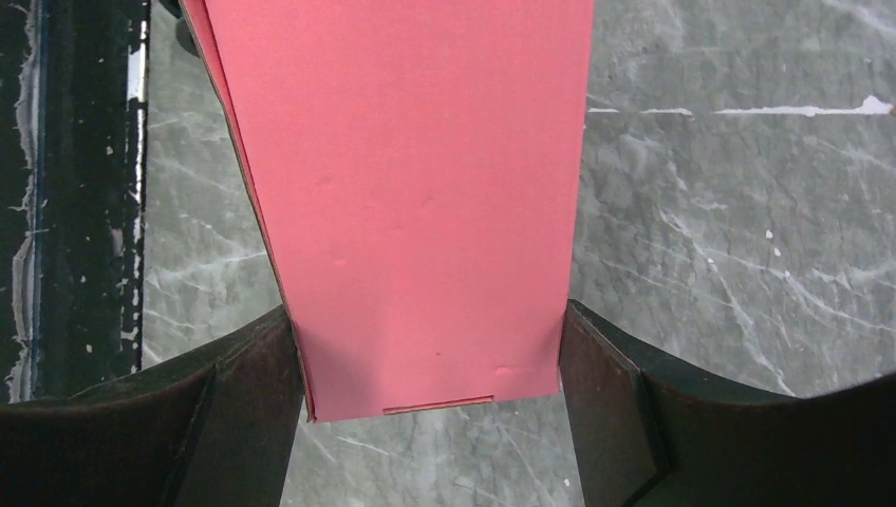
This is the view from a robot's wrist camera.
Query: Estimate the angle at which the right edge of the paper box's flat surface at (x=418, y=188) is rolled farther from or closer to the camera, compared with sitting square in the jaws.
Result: 8° farther
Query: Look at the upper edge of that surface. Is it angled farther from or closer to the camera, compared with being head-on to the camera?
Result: closer
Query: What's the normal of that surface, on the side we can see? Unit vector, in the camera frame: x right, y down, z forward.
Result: x=0.11, y=0.46, z=-0.88
